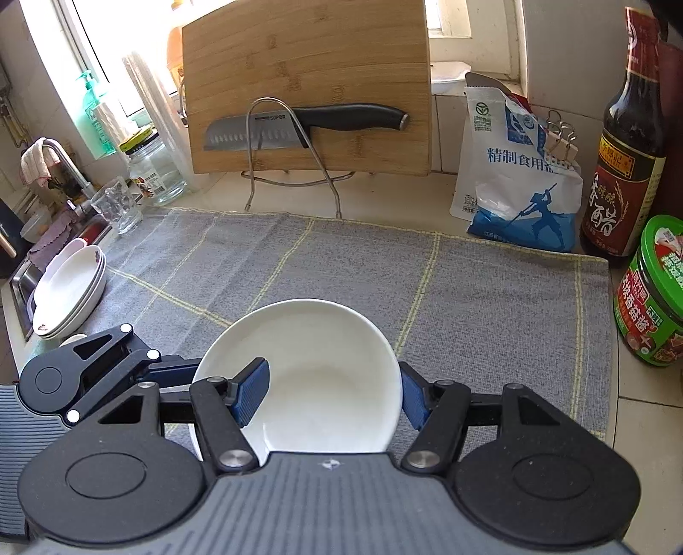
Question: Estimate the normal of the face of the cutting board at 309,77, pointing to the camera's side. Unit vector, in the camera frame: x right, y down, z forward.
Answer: x=-0.46, y=0.42, z=-0.79

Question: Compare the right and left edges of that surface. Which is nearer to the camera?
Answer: Right

